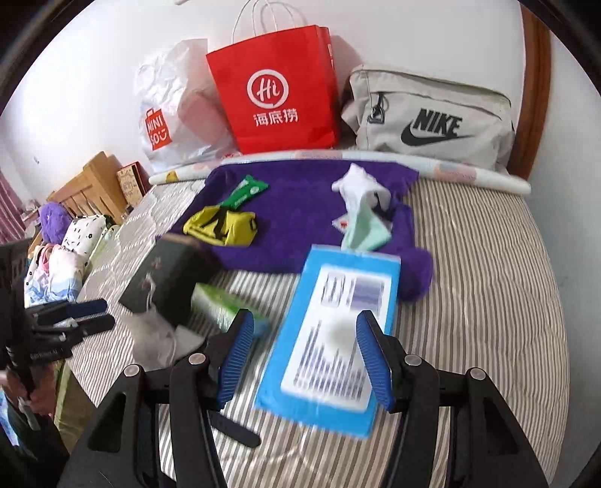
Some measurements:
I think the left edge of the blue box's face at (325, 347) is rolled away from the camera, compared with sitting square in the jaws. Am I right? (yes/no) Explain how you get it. Normal (right, down, forward): (-0.17, -0.65, -0.74)
Line between the fingertips: (1.00, 0.00, -0.02)
Result: Yes.
